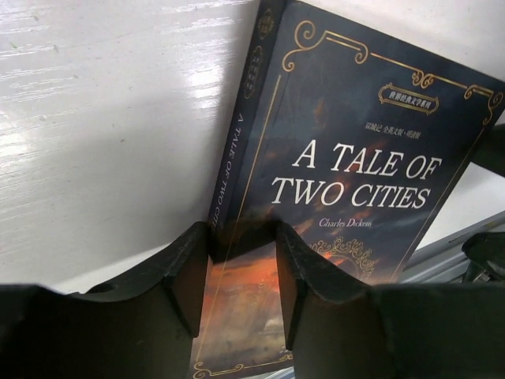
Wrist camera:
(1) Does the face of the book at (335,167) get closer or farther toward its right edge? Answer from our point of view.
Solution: farther
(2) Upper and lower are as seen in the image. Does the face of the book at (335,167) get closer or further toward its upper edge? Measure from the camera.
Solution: closer
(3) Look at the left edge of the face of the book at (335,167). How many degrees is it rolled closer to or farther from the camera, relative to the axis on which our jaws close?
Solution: 23 deg closer
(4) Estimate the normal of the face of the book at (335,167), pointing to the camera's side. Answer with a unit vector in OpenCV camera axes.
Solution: [0.38, 0.49, -0.78]
